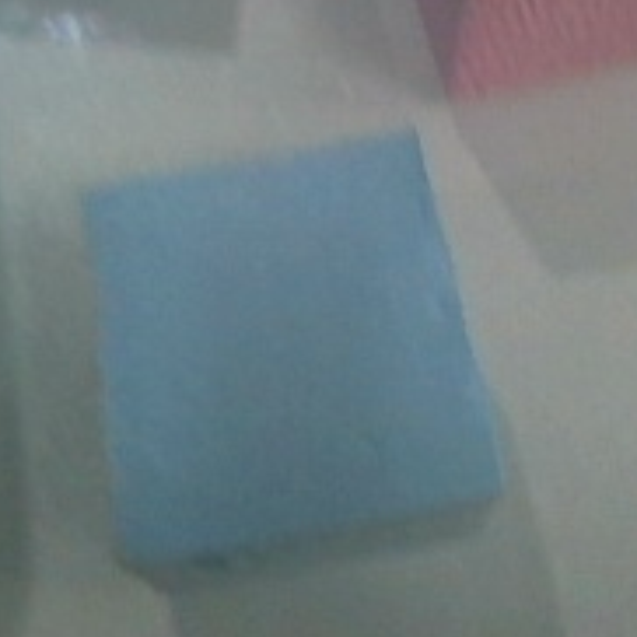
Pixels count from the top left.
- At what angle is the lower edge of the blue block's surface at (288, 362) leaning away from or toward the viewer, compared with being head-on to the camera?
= Toward by 12°.
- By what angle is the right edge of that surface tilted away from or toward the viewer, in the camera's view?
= Toward by 2°.
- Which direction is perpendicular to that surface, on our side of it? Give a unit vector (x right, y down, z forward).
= (-0.01, -0.24, -0.97)
